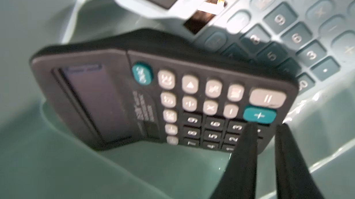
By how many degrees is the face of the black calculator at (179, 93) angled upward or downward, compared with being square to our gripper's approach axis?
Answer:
4° down.
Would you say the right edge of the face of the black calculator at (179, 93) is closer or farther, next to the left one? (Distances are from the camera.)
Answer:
Closer.
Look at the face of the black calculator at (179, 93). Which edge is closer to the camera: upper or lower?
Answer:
Upper.
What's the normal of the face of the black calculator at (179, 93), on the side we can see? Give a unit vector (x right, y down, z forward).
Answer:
[-0.28, 0.76, -0.59]
